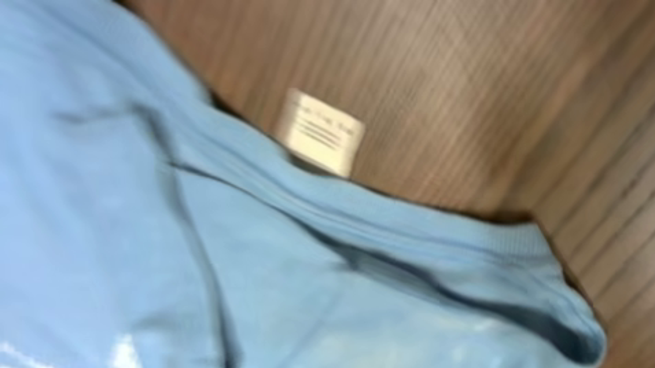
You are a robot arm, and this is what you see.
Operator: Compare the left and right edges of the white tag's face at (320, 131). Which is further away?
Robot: Left.
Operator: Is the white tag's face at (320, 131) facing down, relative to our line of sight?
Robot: Yep.
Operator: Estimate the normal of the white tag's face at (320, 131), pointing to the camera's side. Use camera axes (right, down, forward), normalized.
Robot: x=-0.38, y=0.36, z=-0.86
